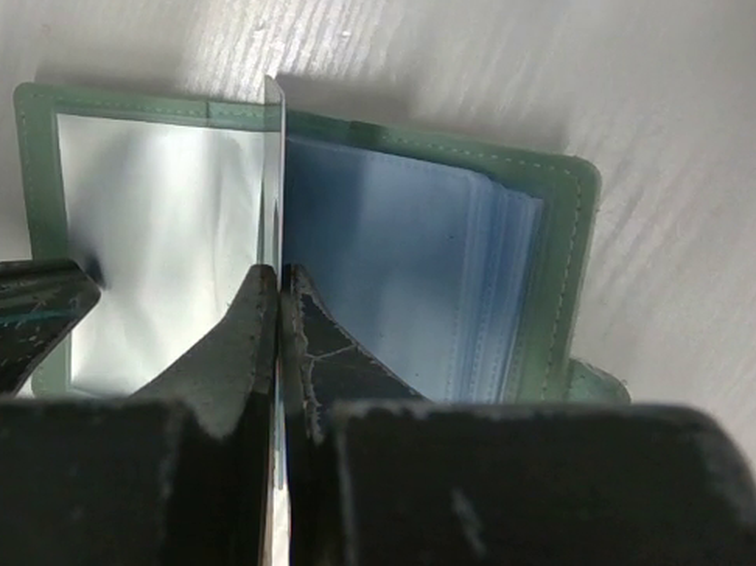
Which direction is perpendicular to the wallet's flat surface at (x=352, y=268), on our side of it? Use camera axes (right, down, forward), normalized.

(-0.17, 0.33, -0.93)

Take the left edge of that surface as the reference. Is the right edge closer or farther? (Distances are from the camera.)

Closer

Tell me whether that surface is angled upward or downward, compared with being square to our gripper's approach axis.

Upward

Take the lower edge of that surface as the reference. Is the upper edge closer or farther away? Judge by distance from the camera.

Closer

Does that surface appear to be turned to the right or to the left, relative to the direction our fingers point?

To the left

